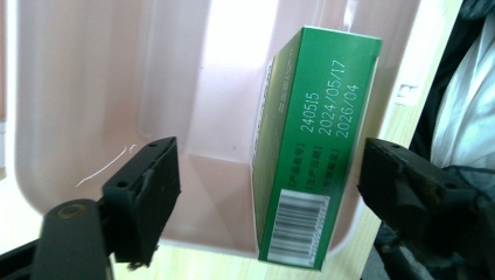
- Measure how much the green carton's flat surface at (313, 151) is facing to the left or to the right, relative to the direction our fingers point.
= 3° left.
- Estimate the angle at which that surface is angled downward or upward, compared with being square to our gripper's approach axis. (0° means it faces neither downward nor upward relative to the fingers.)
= 5° up.
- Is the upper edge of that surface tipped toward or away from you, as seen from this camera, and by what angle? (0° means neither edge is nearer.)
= 15° toward.
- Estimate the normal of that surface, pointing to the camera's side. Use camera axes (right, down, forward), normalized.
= [-0.05, 0.22, -0.97]
